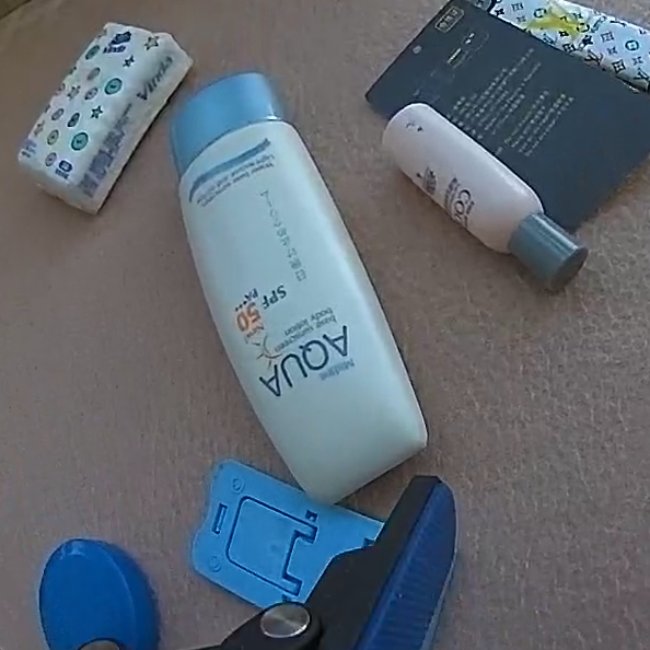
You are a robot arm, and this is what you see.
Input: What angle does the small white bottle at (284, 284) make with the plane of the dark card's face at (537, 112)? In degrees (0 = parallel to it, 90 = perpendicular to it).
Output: 0°.
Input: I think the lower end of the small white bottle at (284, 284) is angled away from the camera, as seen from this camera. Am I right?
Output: No.
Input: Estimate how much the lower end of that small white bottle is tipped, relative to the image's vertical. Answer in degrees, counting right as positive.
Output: 22
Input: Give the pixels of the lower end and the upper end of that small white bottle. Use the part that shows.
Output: (375, 480) and (213, 82)
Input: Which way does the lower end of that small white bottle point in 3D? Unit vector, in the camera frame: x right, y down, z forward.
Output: [0.38, 0.82, -0.43]
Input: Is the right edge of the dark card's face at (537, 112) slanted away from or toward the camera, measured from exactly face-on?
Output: Toward the camera.
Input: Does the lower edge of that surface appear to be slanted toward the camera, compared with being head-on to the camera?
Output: Yes.
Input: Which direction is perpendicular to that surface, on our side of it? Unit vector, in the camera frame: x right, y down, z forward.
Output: [-0.57, -0.16, -0.81]
